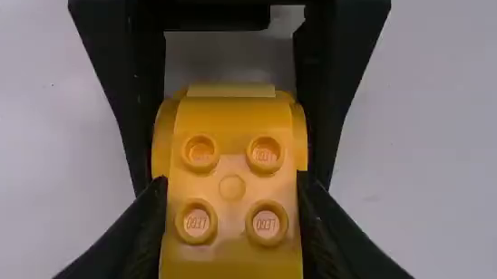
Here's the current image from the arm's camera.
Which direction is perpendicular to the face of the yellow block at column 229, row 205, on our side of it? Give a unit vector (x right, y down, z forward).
(0.02, -0.30, -0.95)
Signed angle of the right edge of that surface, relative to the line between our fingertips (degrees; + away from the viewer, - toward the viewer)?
-1
